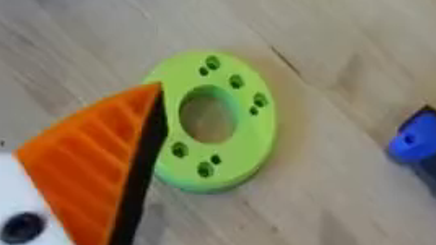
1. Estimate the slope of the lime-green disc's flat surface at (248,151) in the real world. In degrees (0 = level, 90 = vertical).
0°
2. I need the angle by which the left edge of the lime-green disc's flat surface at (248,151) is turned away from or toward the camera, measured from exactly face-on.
toward by 14°
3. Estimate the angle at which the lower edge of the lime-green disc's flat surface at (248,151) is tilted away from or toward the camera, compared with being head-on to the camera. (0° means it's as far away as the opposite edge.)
toward by 16°
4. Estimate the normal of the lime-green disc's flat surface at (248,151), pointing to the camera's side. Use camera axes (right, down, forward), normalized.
(0.19, -0.30, -0.93)
